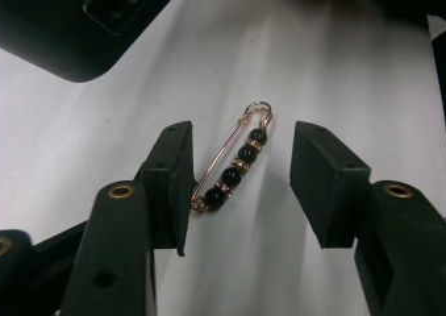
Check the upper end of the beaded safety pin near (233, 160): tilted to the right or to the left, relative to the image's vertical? Right
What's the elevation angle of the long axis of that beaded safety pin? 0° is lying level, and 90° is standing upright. 1 degree
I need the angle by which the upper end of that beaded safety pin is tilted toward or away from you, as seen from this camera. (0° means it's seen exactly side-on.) 24 degrees away
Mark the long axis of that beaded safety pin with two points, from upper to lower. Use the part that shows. (269, 104) and (197, 215)
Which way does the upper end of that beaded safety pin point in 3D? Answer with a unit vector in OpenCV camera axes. [0.52, -0.77, 0.37]
